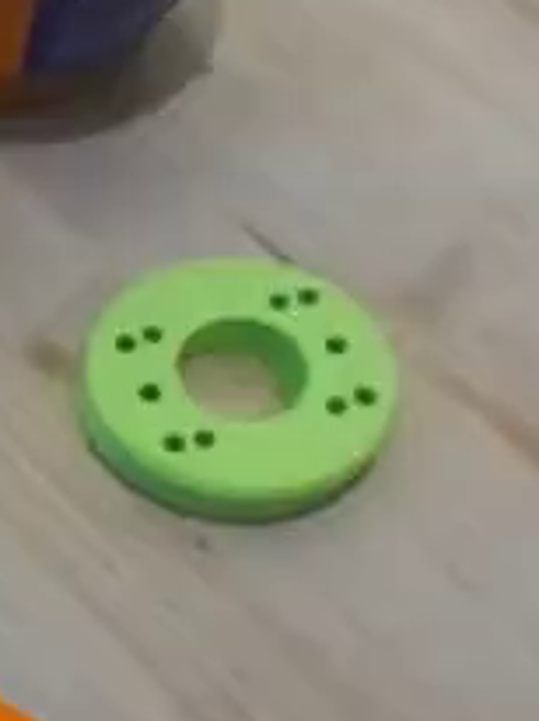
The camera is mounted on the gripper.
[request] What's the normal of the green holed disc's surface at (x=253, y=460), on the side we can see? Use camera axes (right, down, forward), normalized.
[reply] (0.29, -0.52, -0.80)
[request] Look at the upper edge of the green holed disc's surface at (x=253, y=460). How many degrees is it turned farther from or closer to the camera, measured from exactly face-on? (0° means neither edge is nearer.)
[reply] Farther from the camera by 29°.
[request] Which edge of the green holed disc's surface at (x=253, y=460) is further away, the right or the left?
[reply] The right edge.
